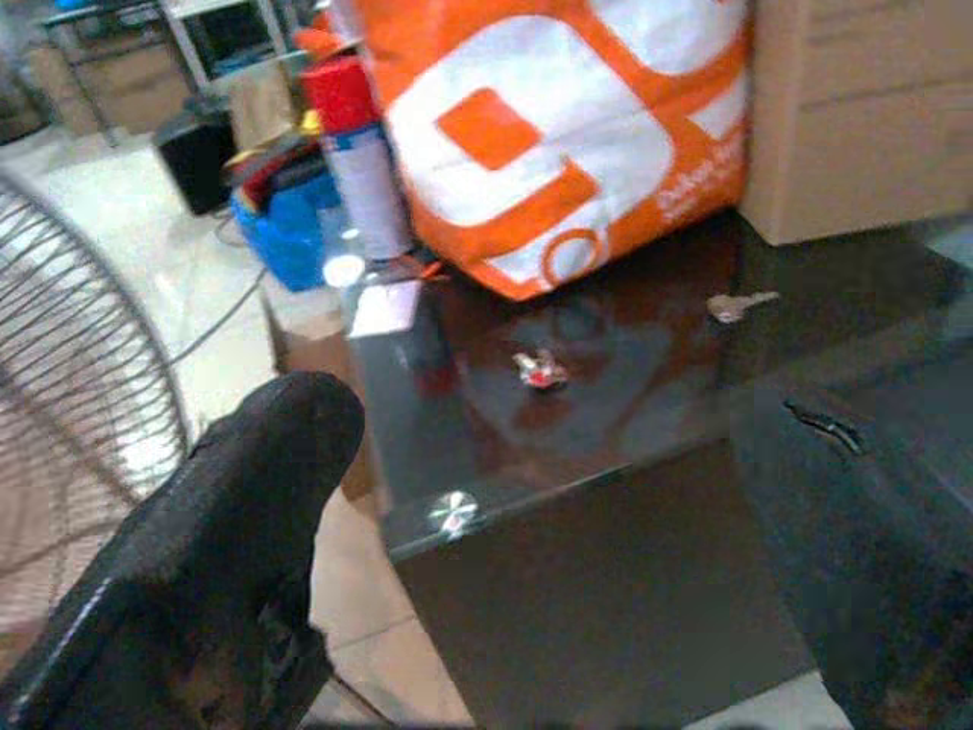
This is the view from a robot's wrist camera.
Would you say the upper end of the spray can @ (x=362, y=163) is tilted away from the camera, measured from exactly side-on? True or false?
False.
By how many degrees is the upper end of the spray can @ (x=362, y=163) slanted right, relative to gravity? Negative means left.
2
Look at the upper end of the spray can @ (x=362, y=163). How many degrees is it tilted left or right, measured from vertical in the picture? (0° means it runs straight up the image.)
18 deg left.
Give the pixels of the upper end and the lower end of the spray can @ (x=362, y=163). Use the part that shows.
(x=328, y=59) and (x=392, y=258)
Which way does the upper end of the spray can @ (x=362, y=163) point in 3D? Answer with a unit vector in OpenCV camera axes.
[-0.16, -0.71, -0.69]
